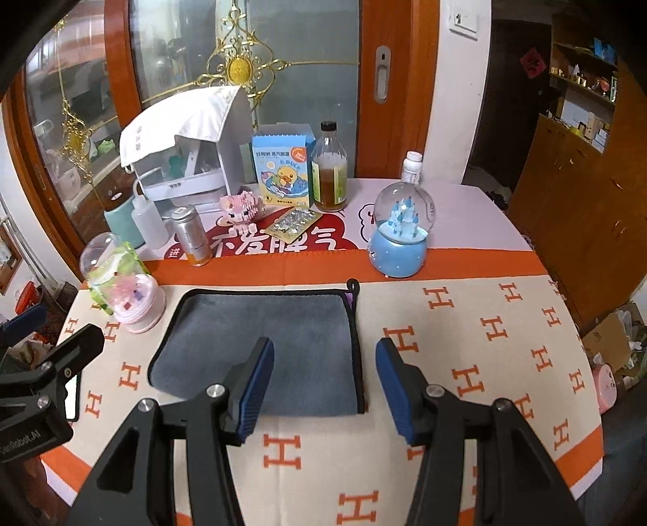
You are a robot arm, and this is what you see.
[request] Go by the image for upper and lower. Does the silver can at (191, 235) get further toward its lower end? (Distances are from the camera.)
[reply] yes
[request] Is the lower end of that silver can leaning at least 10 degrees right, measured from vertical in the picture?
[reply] yes
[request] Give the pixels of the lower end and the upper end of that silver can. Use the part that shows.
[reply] (203, 264) and (181, 206)
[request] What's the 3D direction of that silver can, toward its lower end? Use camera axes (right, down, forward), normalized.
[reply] x=0.04, y=0.77, z=0.63
